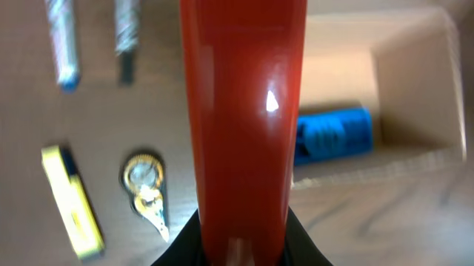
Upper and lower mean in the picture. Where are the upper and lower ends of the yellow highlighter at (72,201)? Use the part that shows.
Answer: (51,146) and (93,257)
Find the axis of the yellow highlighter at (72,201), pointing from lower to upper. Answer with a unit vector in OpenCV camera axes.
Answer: [-0.29, -0.95, -0.07]
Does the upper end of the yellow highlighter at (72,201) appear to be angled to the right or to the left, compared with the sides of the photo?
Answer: to the left
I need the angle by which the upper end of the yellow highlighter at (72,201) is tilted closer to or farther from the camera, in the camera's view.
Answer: 7 degrees closer to the camera
